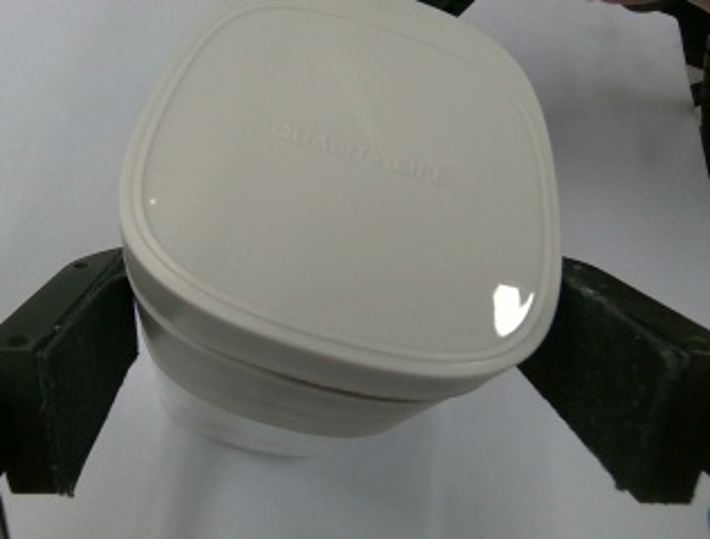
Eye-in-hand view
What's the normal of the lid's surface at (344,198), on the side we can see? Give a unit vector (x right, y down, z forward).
[0.32, -0.40, -0.86]

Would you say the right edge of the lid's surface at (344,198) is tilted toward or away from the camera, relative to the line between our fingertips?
away

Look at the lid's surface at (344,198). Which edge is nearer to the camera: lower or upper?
lower

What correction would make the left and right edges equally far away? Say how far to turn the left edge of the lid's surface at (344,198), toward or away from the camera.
turn it away from the camera by 20 degrees

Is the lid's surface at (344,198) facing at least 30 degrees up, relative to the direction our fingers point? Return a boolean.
true

